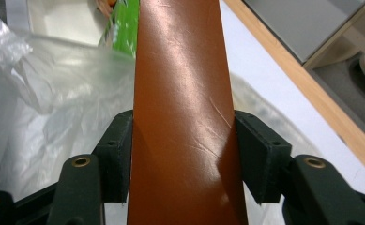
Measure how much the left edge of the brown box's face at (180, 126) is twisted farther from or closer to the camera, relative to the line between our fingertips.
closer by 3 deg
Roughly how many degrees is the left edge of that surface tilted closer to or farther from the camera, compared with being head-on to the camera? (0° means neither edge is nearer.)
closer by 8 deg
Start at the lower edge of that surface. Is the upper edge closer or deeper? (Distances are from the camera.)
deeper
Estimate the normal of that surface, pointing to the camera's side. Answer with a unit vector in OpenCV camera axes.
[0.14, -0.33, -0.93]
